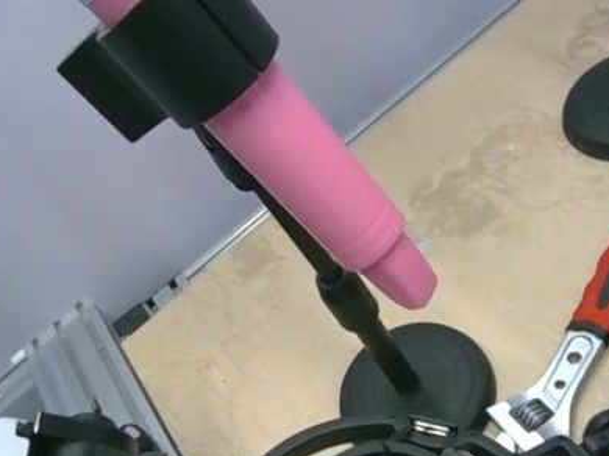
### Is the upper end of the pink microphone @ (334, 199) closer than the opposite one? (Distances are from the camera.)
yes

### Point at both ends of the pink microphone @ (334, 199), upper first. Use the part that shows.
(231, 94) and (430, 299)

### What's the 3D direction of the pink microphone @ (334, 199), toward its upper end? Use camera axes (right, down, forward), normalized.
(-0.66, -0.62, -0.42)

